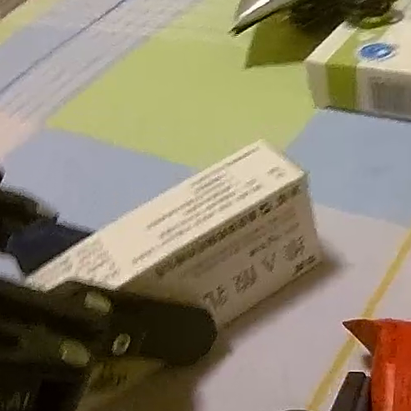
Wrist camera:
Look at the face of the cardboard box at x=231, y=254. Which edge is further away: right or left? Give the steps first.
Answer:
Normal (right, down, forward): [0.46, 0.46, -0.76]
Result: Right
